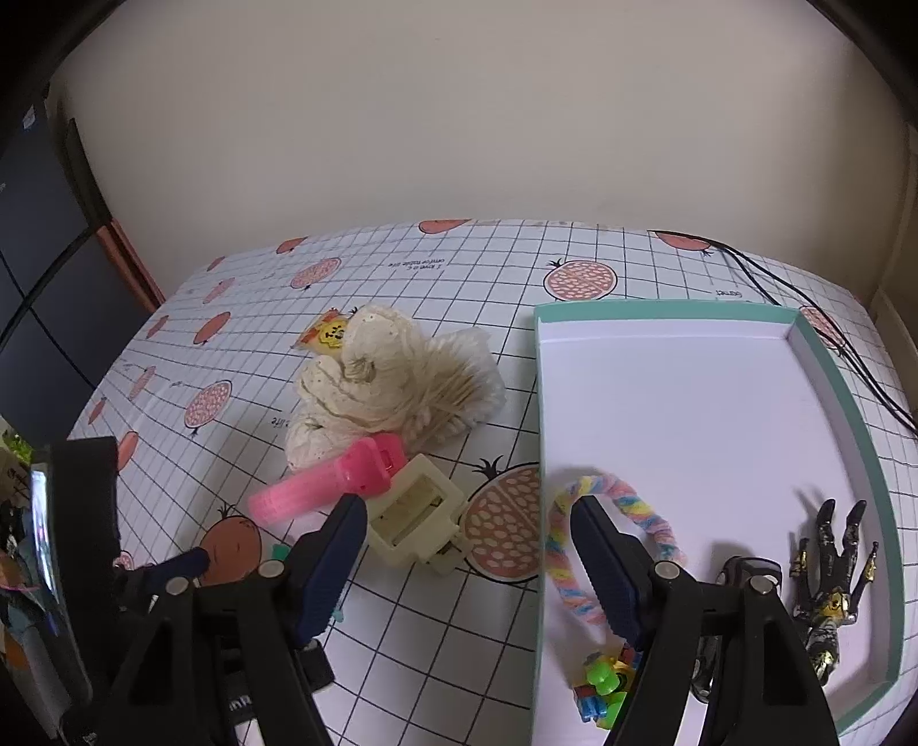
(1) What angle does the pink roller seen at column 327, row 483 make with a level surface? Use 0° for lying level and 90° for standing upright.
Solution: 13°
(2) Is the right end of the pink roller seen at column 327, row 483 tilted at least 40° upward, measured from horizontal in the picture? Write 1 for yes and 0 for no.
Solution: 0
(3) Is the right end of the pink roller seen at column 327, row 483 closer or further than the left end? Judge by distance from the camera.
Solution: closer
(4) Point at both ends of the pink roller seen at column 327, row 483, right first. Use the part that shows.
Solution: column 405, row 450 and column 250, row 514
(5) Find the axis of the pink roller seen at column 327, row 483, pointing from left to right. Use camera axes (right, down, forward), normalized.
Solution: (0.89, -0.41, -0.20)
